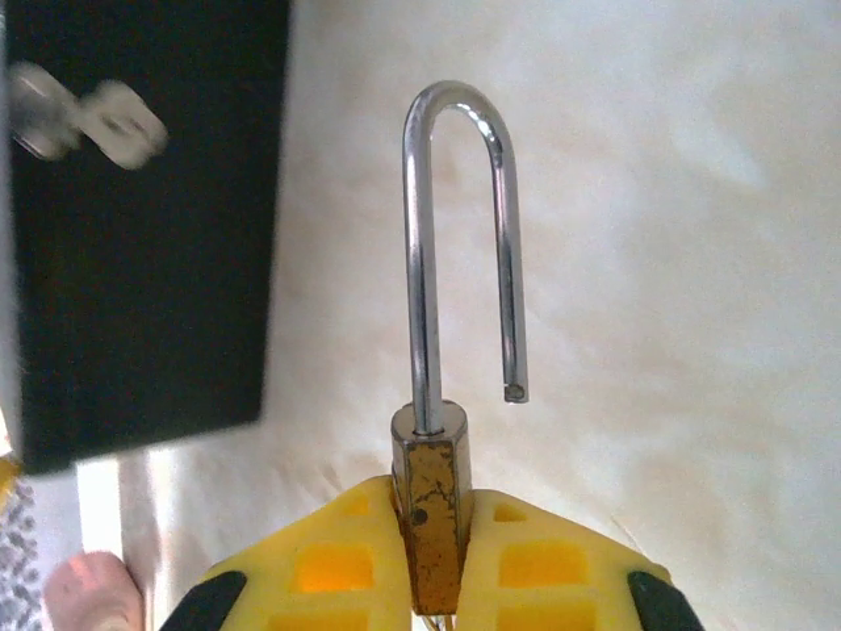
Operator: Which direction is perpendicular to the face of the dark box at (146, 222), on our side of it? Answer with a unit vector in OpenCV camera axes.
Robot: x=0.70, y=0.25, z=-0.67
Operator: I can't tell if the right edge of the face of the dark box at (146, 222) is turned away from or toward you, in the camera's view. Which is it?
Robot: Away from me.
